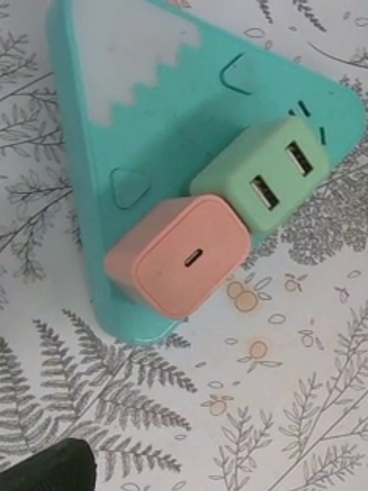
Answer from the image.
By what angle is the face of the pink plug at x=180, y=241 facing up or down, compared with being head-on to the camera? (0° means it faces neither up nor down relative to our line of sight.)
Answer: 1 degree down
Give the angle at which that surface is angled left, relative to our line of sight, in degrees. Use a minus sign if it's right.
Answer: -18
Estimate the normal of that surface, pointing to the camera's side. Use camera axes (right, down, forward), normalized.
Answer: (0.31, 0.02, -0.95)
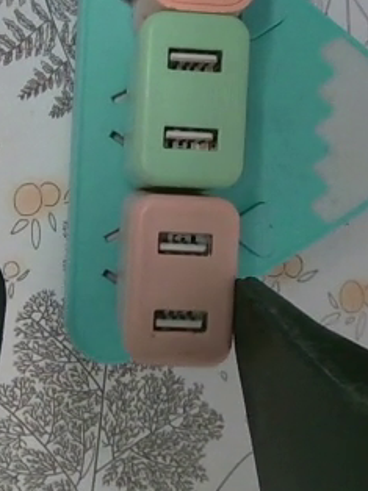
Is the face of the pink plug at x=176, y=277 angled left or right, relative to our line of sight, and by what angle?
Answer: 3 degrees right
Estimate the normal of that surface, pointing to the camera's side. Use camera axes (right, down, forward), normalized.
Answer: (0.06, 0.09, -0.99)
